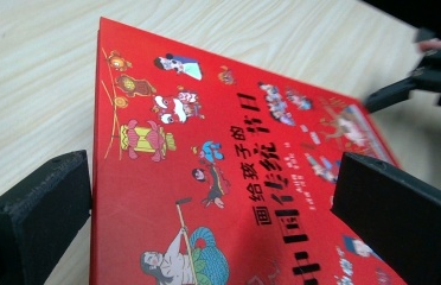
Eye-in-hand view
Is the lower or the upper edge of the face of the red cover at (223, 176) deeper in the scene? upper
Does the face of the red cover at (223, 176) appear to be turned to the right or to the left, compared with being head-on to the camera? right
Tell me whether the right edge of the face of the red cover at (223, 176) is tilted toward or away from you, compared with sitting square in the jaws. away
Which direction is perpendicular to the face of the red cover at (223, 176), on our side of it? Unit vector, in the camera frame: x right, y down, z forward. x=0.49, y=-0.54, z=-0.69
